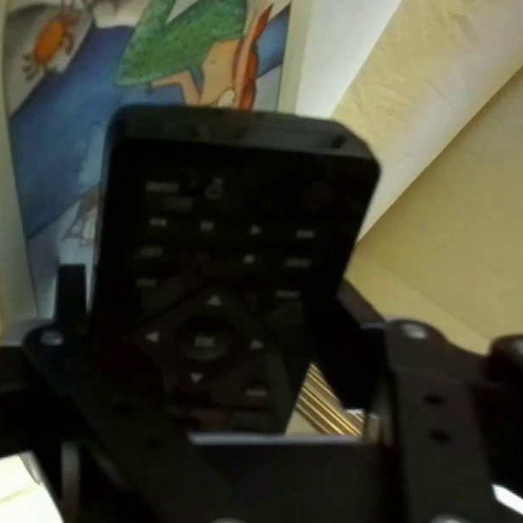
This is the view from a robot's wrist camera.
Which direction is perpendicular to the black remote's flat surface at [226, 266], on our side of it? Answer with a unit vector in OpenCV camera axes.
(0.27, 0.47, -0.84)

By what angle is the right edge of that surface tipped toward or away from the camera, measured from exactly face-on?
15° away

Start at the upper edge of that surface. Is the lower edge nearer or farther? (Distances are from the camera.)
Farther

